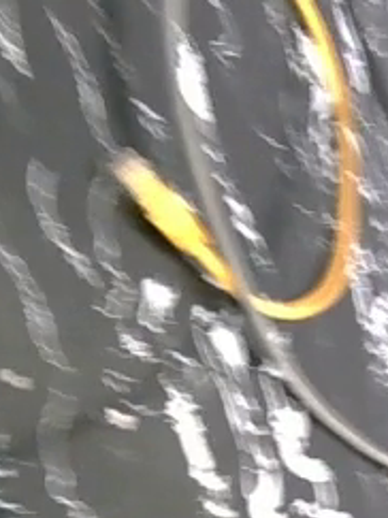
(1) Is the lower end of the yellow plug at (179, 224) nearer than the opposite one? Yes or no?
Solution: no
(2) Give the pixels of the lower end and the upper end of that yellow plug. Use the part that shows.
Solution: (234, 287) and (119, 157)
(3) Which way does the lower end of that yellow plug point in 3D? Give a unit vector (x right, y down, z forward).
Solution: (0.53, 0.57, 0.63)
